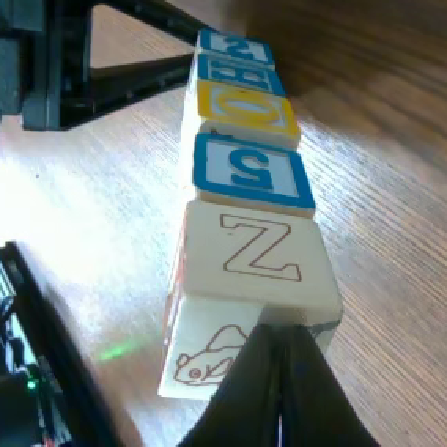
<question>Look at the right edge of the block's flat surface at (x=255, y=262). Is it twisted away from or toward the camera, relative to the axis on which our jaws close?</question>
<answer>Away from the camera</answer>
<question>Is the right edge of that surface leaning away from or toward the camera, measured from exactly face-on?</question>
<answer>Away from the camera</answer>
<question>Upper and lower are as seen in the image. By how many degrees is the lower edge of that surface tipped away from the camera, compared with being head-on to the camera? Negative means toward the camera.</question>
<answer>-49</answer>
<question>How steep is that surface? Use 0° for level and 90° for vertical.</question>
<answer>85 degrees</answer>
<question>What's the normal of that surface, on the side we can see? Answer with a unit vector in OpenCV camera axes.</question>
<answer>x=0.16, y=-0.79, z=-0.59</answer>
